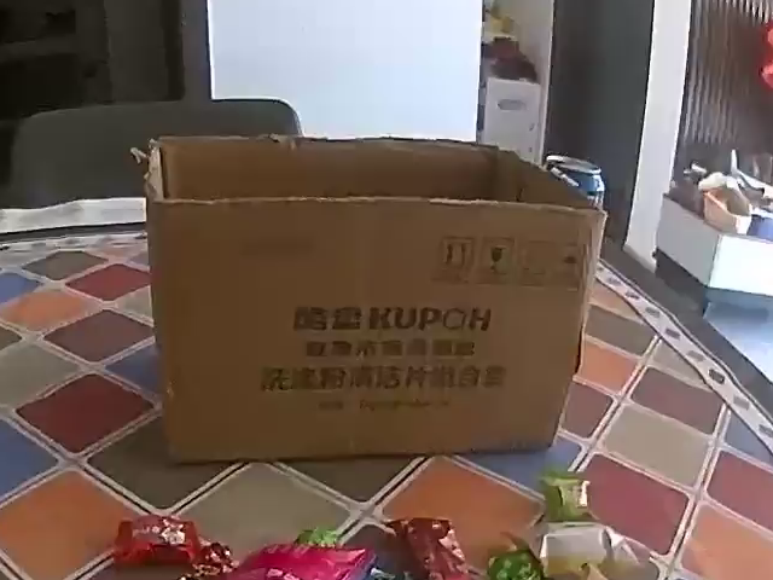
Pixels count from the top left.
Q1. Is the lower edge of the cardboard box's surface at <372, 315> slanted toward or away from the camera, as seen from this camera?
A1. away

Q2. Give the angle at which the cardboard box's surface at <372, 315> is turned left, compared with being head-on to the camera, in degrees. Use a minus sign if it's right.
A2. -13

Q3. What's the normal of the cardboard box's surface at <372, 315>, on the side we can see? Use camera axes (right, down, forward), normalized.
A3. (0.22, 0.41, -0.88)

